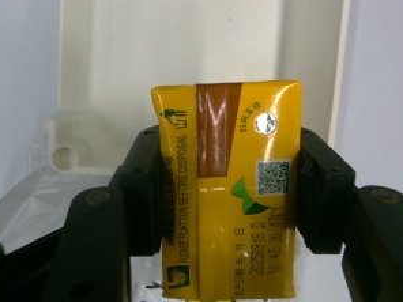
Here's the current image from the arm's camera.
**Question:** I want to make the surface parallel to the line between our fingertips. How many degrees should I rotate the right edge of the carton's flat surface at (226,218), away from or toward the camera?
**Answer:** Turn it toward the camera by 2°.

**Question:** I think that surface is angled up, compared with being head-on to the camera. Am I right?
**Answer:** No.

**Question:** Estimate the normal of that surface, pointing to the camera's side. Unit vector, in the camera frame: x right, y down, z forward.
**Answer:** (0.01, 0.21, -0.98)

